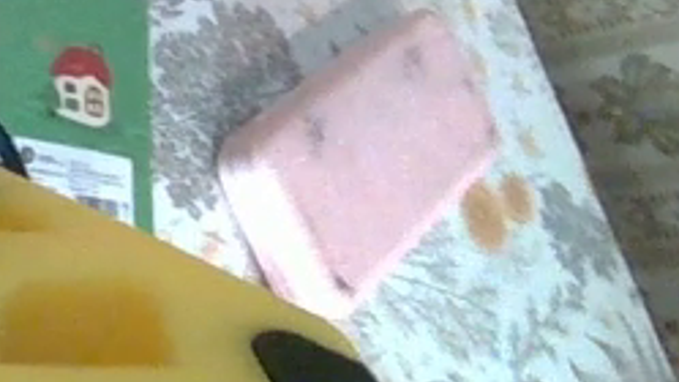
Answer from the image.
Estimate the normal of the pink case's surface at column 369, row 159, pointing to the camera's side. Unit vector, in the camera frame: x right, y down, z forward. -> x=0.79, y=-0.16, z=-0.59
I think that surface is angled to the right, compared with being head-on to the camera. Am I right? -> Yes.
